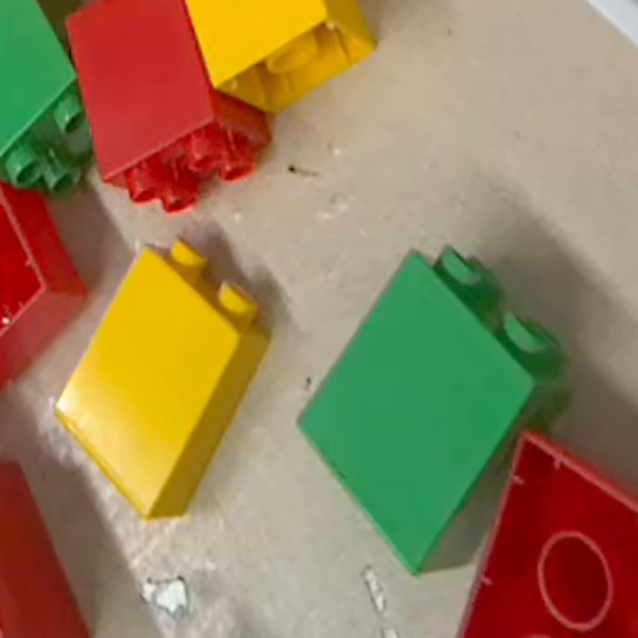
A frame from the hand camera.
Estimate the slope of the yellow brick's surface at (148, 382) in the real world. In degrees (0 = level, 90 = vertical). 2 degrees.
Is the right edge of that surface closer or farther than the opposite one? Closer.
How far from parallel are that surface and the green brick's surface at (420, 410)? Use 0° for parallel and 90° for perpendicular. 1 degree.
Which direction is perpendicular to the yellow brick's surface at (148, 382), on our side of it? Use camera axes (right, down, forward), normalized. [-0.35, -0.05, -0.94]
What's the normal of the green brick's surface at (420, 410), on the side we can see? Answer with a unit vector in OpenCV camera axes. [-0.36, -0.06, -0.93]
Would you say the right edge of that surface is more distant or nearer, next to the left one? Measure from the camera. Nearer.
